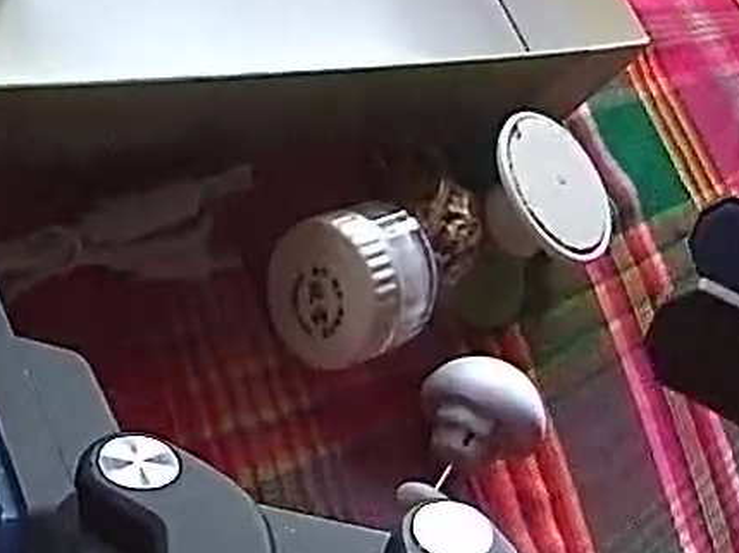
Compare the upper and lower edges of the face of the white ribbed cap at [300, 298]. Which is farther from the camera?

lower

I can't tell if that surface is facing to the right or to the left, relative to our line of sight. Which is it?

left

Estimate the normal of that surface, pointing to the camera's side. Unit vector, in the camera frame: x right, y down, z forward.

x=-0.60, y=0.21, z=-0.78

